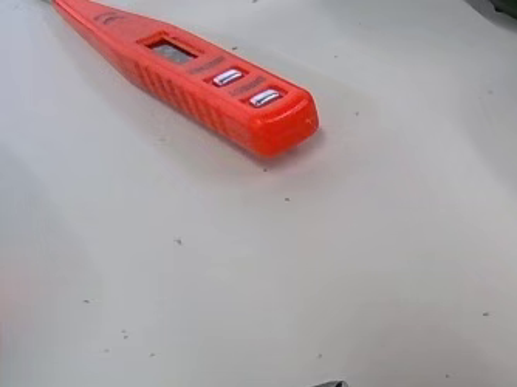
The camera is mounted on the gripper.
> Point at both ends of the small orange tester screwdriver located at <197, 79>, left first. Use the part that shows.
<51, 6> and <314, 137>
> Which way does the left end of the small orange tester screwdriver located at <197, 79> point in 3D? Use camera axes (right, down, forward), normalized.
[-0.58, -0.33, 0.74]
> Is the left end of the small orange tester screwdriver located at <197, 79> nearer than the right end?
No
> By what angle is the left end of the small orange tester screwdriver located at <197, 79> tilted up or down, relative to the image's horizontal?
26 degrees up
